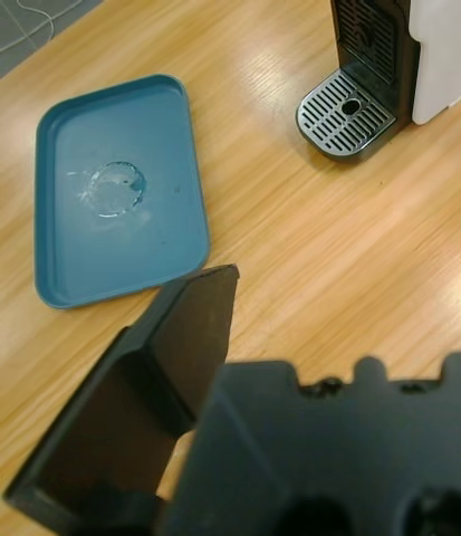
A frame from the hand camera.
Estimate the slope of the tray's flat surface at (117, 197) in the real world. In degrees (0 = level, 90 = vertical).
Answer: 0°
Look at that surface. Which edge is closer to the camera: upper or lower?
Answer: lower
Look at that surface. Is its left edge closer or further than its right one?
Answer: further
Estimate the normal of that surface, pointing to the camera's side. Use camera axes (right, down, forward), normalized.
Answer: (-0.40, -0.27, -0.88)
